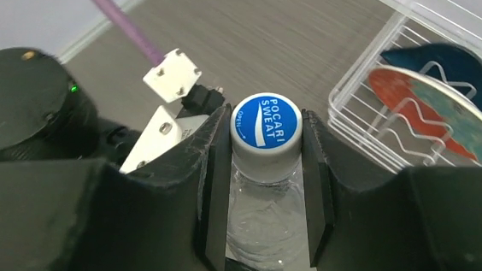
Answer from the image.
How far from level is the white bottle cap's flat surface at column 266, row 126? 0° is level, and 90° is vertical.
10 deg
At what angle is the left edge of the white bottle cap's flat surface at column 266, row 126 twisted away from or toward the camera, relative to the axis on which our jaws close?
2 deg toward
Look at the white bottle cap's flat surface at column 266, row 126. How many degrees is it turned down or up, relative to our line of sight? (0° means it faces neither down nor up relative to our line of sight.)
30 deg up
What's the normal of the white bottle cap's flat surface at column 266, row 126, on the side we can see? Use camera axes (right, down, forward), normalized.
x=-0.04, y=-0.47, z=-0.88
